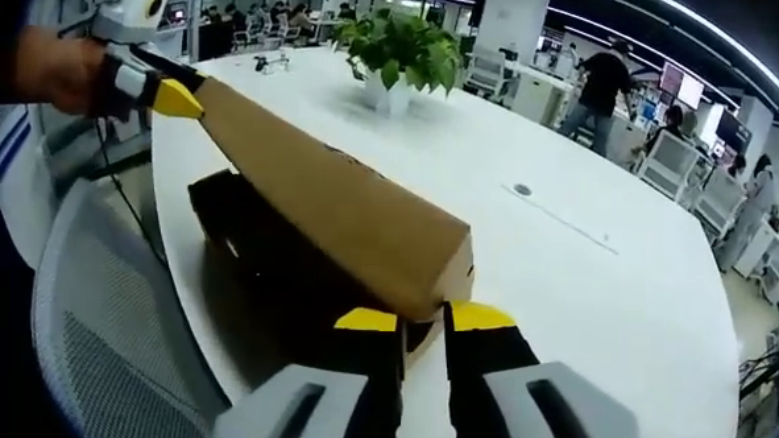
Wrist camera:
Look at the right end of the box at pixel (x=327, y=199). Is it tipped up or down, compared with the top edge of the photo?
Down.
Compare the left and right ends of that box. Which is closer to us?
Right.
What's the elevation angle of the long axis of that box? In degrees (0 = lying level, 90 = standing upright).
1°.
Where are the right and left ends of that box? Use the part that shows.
(x=470, y=295) and (x=198, y=87)
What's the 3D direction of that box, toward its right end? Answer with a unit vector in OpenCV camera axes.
x=0.76, y=0.49, z=-0.42
